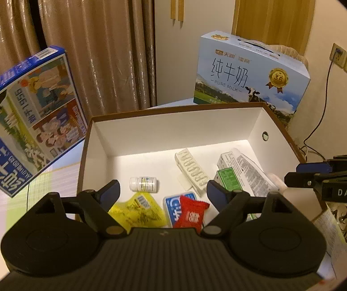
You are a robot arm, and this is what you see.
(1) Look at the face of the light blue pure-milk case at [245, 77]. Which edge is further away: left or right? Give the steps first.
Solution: Normal (right, down, forward): [-0.53, 0.64, -0.56]
Result: The left edge.
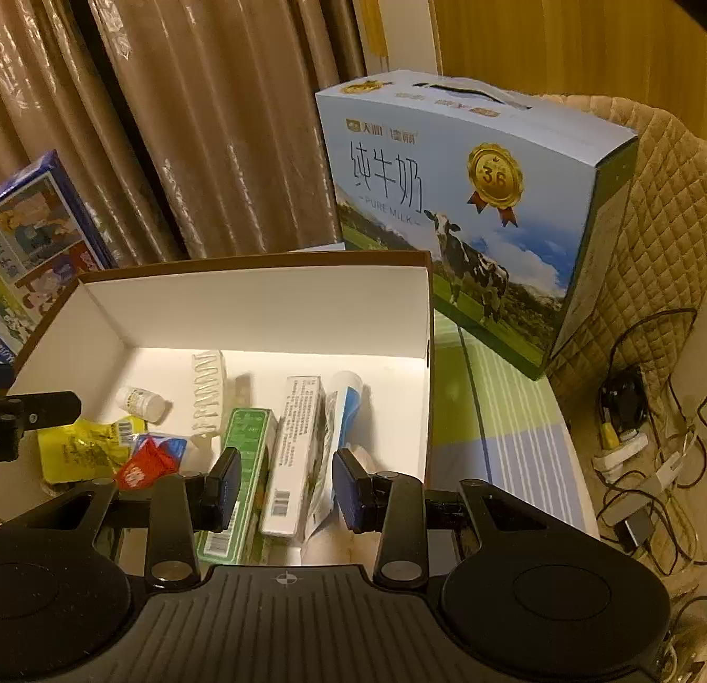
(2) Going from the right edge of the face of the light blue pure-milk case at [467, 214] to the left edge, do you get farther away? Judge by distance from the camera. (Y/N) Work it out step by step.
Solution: Normal (right, down, forward): [-0.77, 0.52, -0.37]
Result: Y
